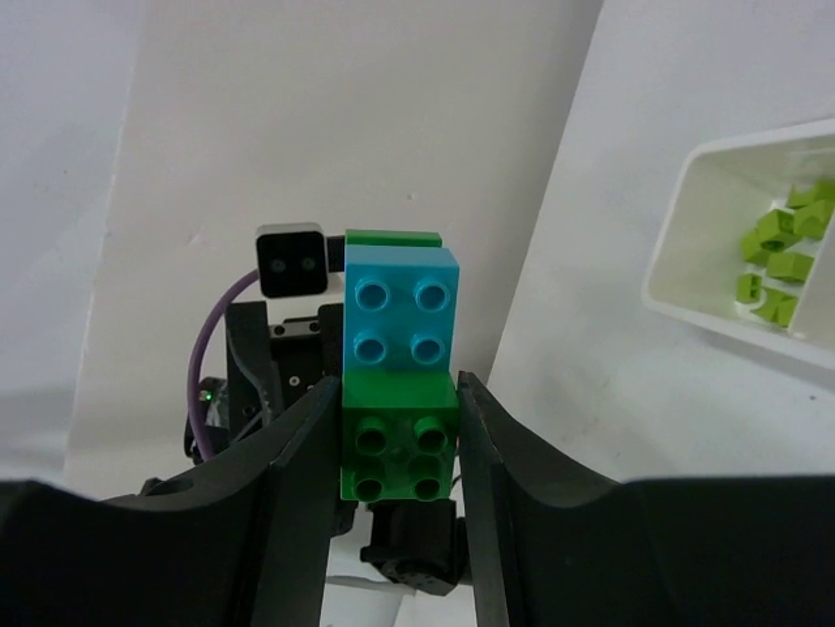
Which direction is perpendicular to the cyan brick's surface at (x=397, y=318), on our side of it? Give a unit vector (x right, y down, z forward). [0.04, 0.32, -0.95]
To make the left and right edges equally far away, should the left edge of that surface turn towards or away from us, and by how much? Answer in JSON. {"turn": "none", "degrees": 0}
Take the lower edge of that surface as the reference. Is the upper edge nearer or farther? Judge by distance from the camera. Nearer.
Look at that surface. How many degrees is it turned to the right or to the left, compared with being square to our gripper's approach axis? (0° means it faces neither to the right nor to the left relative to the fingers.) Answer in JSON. {"direction": "right", "degrees": 3}
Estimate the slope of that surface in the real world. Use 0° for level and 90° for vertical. 87 degrees.
